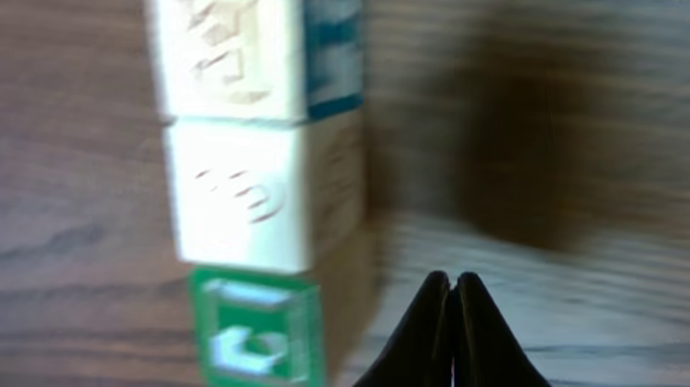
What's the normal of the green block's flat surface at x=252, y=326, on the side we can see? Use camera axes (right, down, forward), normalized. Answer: x=-0.39, y=0.33, z=-0.86
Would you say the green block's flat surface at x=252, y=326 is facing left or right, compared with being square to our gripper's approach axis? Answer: left
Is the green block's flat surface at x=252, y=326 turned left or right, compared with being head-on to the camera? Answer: left
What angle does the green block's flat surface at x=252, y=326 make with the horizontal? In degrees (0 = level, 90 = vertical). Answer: 2°
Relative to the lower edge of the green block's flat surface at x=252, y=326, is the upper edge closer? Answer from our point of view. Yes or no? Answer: yes
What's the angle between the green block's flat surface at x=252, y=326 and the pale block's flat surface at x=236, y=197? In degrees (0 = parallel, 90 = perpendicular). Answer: 2°
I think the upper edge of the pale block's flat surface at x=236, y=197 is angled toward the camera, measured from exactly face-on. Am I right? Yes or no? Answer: yes
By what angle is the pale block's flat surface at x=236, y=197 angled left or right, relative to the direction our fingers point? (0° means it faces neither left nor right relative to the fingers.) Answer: left by 10°
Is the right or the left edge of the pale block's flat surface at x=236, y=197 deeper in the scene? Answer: the left edge
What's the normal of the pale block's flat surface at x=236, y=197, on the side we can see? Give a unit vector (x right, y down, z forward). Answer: x=-0.37, y=0.30, z=-0.88
